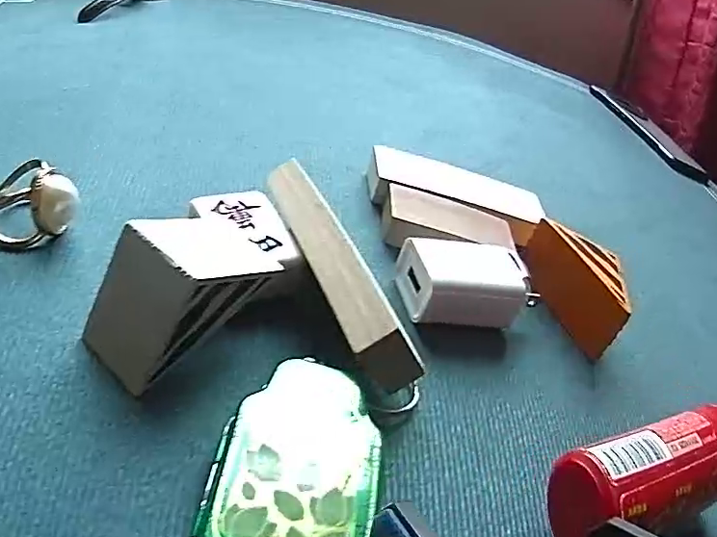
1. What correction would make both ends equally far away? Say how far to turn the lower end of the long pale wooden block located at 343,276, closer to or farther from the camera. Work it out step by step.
Ends: lower 403,388; upper 278,167
Axis, upper to lower (right, down, forward): x=0.41, y=0.68, z=-0.61
Result: Turn it 40 degrees farther from the camera
